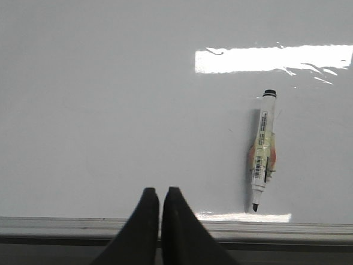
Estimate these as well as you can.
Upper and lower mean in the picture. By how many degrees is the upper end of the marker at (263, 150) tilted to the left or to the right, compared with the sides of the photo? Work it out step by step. Ends: upper (270, 90); lower (256, 211)
Result: 7 degrees to the right.
